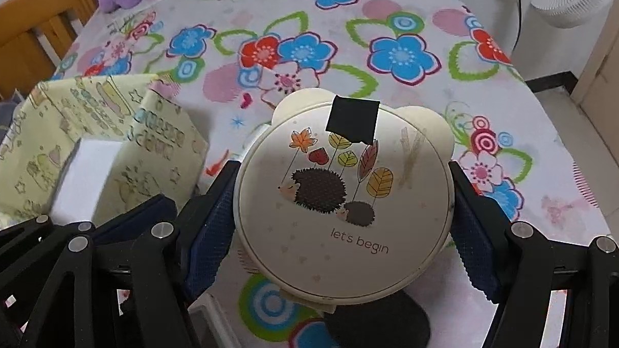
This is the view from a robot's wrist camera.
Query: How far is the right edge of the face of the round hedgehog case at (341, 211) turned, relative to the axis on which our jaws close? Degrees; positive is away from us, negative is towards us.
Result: -5
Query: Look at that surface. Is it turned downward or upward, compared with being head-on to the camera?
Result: Up.
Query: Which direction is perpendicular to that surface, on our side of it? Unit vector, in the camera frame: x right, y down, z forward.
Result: (-0.17, -0.40, -0.90)
